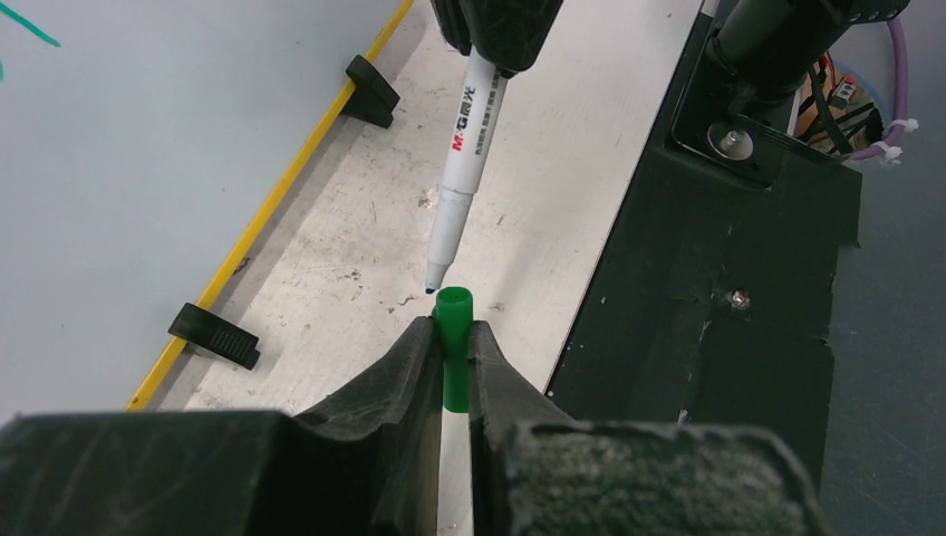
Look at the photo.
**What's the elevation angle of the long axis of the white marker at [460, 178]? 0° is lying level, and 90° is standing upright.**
51 degrees.

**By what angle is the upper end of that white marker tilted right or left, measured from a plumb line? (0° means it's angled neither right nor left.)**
Right by 4 degrees.

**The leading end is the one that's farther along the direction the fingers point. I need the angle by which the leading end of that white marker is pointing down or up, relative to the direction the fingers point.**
Up by 66 degrees.

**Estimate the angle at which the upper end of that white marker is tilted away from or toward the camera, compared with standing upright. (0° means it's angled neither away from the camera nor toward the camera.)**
Away by 38 degrees.

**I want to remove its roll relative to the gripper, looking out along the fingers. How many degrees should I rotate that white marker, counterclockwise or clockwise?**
Turn it counterclockwise by 16 degrees.

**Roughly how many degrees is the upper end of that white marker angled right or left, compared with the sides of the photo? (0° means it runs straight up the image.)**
Right by 14 degrees.

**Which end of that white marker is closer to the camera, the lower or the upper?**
Upper.

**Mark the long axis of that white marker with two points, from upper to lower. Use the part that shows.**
[492, 53] and [431, 294]

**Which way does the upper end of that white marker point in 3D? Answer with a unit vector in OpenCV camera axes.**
[0.25, -0.87, -0.42]

